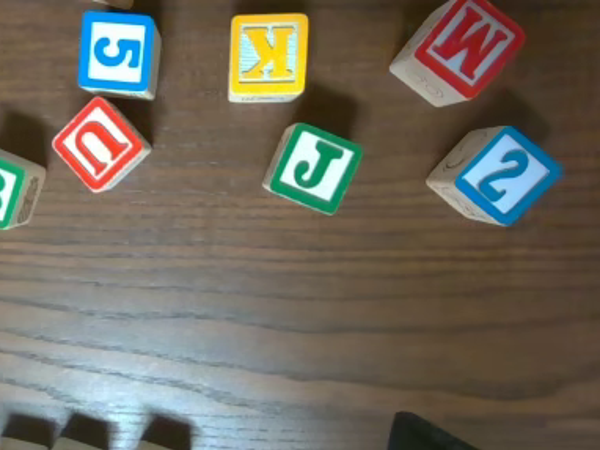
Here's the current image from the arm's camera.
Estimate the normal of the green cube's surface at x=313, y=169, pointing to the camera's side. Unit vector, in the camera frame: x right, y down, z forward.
[0.14, 0.11, -0.98]

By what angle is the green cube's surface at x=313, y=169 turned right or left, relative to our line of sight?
10 deg right

